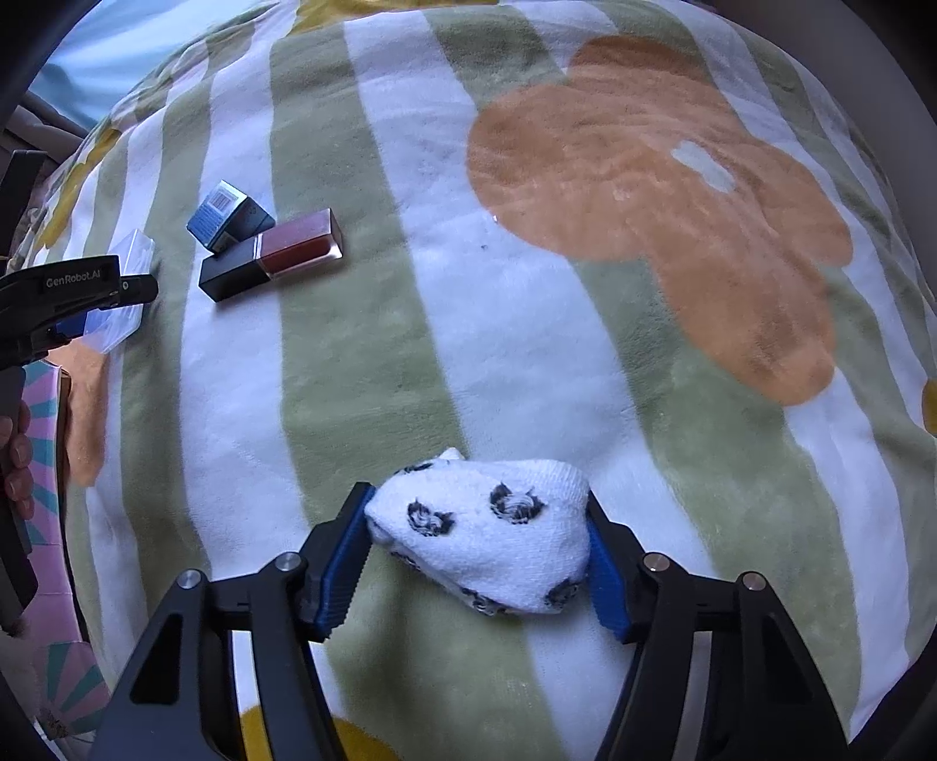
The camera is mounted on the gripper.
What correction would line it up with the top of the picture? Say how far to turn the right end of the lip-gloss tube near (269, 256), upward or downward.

turn it down by 21°

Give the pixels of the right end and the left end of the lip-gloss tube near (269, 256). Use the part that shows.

(340, 231) and (199, 287)

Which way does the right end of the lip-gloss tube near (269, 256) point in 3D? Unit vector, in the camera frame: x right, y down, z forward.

x=0.97, y=-0.23, z=0.08

